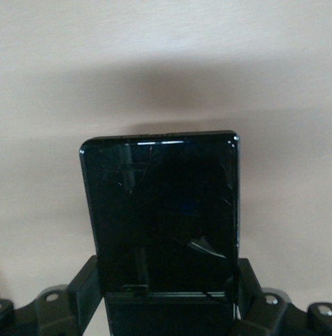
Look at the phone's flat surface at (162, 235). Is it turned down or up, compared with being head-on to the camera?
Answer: Down
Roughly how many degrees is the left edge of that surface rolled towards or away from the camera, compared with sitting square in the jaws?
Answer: Away from the camera by 2 deg
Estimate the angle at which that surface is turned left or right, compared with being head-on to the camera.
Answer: Left by 8 deg
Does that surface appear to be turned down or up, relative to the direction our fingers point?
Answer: Down
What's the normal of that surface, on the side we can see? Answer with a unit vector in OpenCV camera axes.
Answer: [-0.11, 0.28, -0.95]
